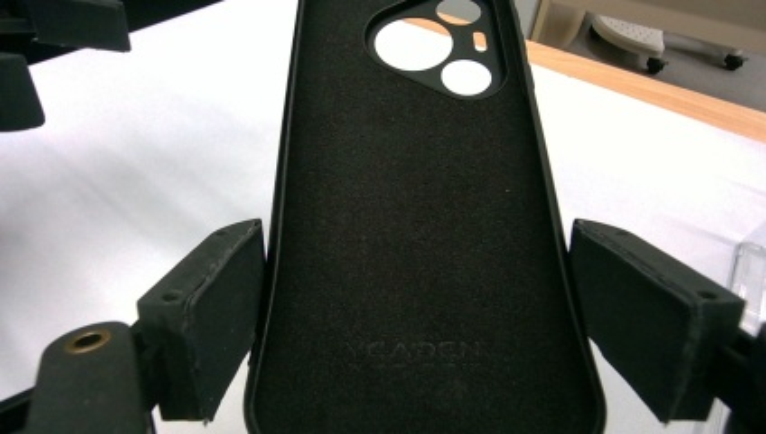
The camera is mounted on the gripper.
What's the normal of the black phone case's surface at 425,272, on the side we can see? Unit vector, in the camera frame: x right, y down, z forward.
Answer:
[0.01, -0.37, -0.93]
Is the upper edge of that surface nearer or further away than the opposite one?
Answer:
further away
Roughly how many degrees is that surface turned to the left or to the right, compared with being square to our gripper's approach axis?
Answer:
0 degrees
